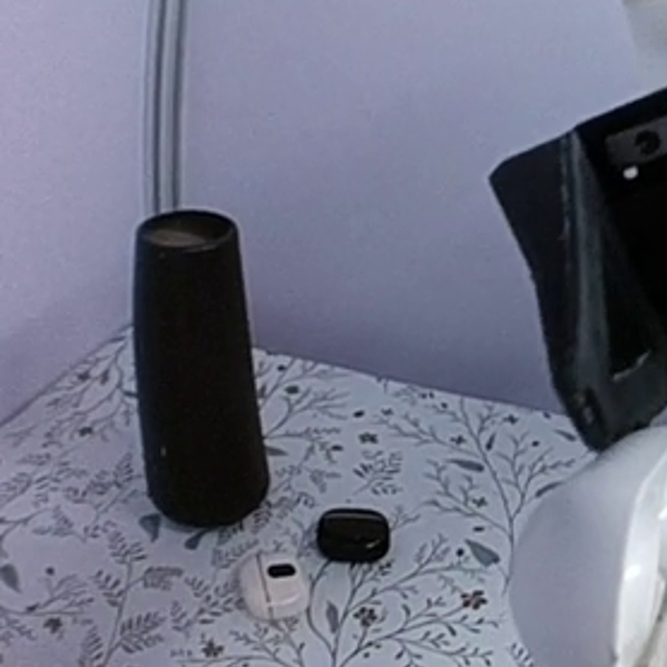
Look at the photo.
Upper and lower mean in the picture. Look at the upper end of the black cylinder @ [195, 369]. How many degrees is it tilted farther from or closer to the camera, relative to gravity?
farther by 3 degrees

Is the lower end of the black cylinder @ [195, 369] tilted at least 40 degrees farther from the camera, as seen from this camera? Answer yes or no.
no

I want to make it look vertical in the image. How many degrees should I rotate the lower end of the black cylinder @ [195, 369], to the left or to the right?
turn it left by 7 degrees

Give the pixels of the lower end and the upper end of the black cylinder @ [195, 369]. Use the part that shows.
[220, 527] and [183, 209]

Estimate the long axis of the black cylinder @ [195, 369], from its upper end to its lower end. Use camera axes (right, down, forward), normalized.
x=0.02, y=0.91, z=0.42

